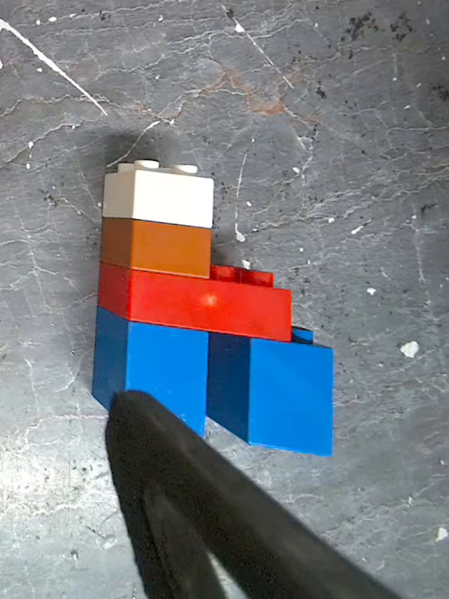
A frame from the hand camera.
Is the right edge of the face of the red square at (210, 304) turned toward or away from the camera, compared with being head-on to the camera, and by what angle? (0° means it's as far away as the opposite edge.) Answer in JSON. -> {"direction": "away", "degrees": 31}
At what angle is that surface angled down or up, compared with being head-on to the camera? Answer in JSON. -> {"direction": "down", "degrees": 8}
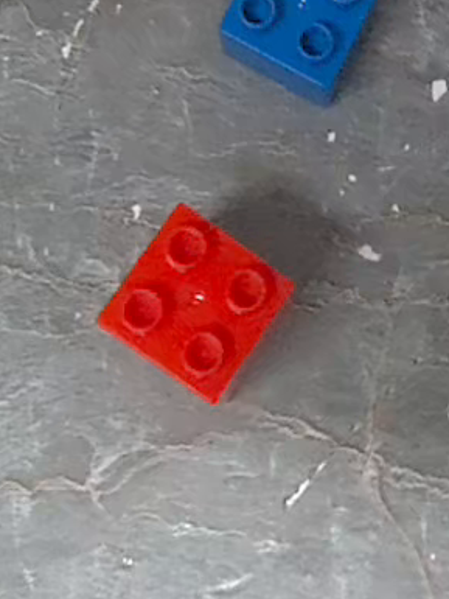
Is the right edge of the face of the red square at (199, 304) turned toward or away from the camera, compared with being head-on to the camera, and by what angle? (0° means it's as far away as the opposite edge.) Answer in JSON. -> {"direction": "toward", "degrees": 7}
